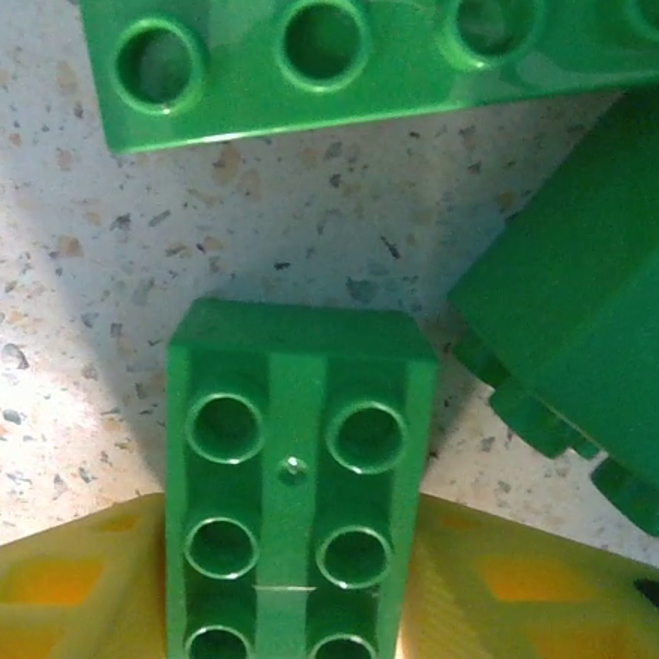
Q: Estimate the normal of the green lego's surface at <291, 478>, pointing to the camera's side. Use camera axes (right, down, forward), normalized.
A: [0.03, 0.32, -0.95]
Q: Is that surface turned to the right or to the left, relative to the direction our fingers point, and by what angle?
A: 3° to the left
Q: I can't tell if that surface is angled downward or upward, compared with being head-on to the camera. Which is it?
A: downward
